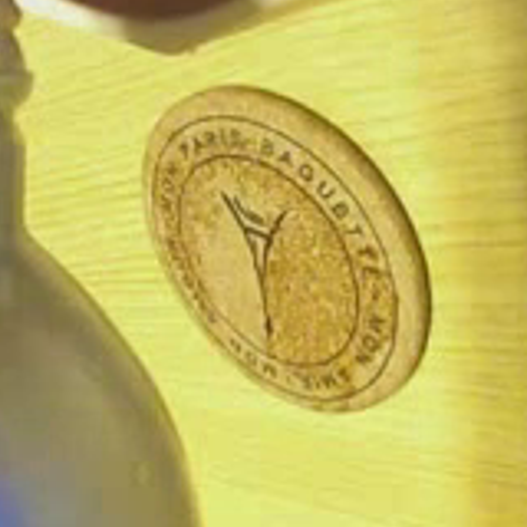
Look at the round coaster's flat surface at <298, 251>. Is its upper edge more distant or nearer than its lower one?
nearer
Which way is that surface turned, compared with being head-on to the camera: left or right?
left
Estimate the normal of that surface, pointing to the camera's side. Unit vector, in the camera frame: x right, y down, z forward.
[-0.68, 0.41, -0.61]
